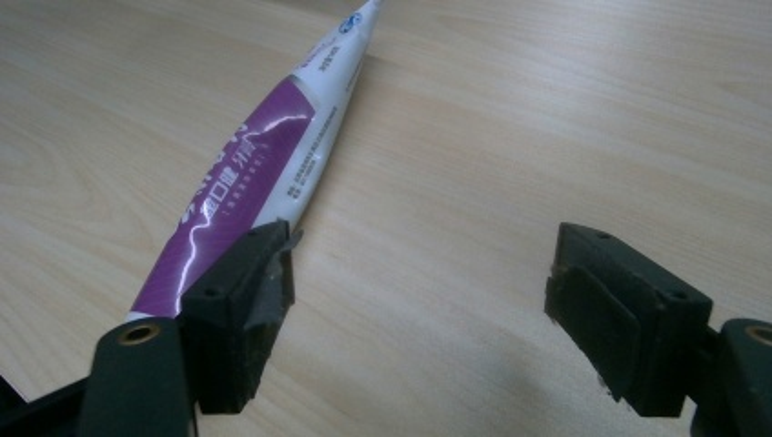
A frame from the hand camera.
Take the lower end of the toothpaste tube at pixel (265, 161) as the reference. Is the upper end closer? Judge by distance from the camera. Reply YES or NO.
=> NO
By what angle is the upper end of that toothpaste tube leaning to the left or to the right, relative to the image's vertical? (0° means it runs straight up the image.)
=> 38° right.
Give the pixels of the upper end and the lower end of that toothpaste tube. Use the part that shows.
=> (385, 6) and (140, 325)
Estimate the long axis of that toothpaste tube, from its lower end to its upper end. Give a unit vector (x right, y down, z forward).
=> x=0.41, y=-0.78, z=0.47
